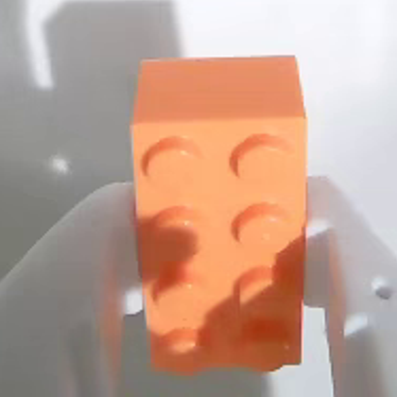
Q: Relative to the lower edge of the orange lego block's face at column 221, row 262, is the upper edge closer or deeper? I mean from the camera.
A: closer
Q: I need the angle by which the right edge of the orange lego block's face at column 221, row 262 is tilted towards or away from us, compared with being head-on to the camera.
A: 0°
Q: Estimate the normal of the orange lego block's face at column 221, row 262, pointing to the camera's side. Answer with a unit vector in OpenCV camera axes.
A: (-0.03, 0.55, -0.84)
